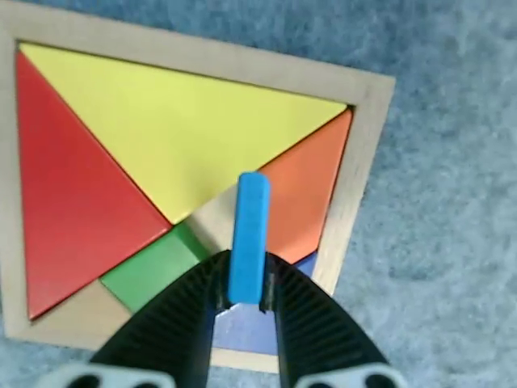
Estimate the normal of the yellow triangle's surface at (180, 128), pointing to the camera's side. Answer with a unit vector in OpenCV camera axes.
x=0.01, y=0.33, z=-0.94
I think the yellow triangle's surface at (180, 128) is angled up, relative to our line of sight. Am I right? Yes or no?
No
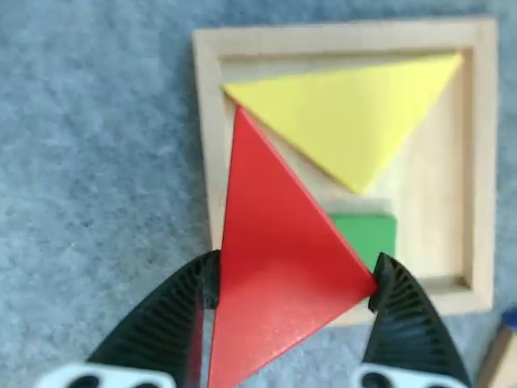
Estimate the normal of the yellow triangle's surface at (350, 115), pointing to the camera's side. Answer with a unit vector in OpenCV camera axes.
x=0.07, y=0.13, z=-0.99
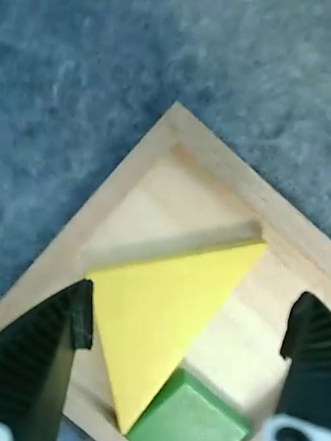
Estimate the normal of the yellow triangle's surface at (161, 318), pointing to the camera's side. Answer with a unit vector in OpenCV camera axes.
x=0.05, y=0.19, z=-0.98
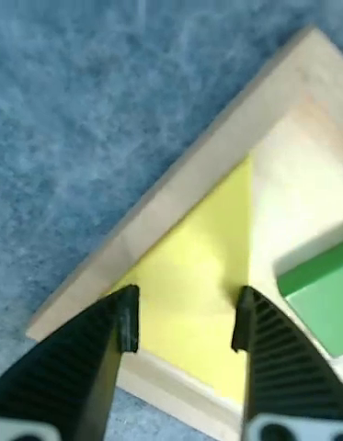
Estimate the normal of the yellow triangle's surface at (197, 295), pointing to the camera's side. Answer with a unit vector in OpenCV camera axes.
x=0.02, y=0.53, z=-0.85
